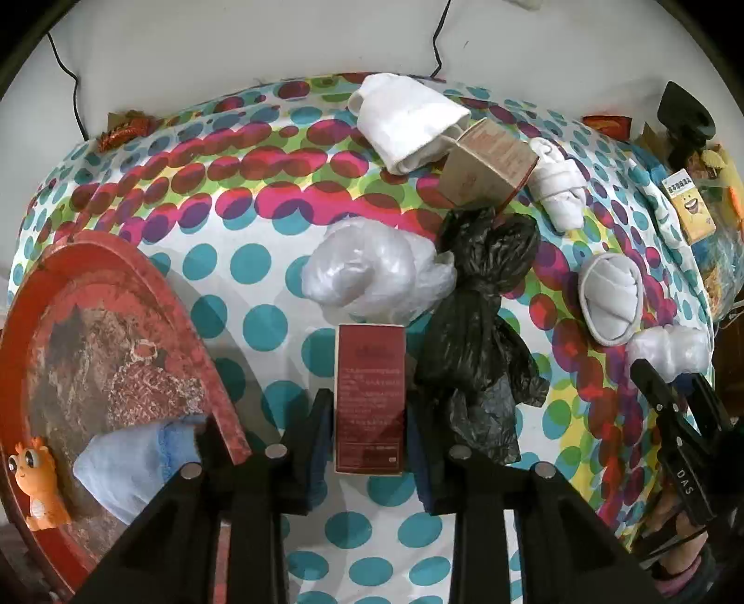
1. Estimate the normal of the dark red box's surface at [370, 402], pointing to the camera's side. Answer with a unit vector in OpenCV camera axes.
[0.05, -0.29, -0.96]
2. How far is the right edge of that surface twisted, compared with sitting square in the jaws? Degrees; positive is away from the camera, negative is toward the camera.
1
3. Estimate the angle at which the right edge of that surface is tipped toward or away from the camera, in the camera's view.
3° away
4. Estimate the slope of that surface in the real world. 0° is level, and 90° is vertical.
2°
